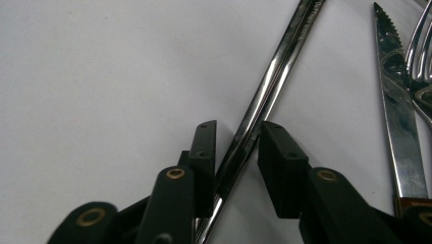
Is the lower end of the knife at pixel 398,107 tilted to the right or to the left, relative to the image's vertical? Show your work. Ends: lower 416,218; upper 381,0
Result: To the right
